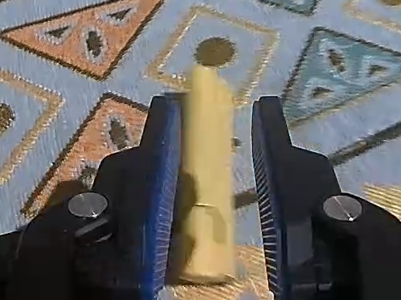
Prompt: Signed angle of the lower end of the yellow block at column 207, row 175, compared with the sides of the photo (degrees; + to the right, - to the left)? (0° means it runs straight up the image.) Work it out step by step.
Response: Ends: lower column 203, row 283; upper column 210, row 66
Result: -2

